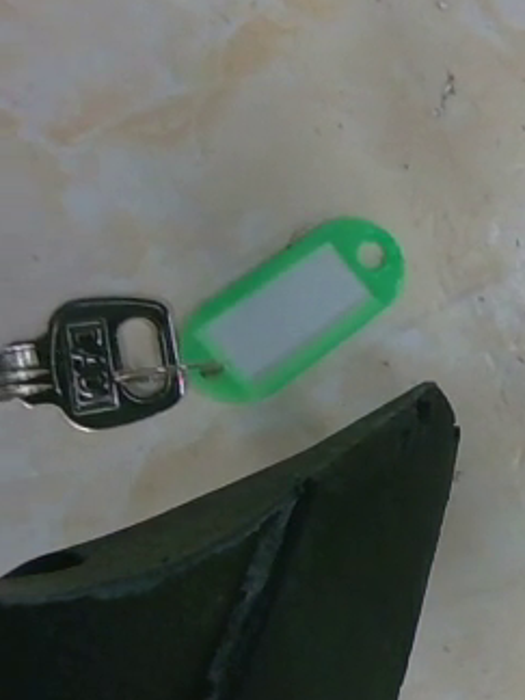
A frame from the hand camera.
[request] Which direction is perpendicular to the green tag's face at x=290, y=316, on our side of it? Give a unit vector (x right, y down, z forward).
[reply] (0.09, -0.02, -1.00)
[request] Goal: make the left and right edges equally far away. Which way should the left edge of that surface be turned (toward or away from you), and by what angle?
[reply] turn it 7 degrees away from me
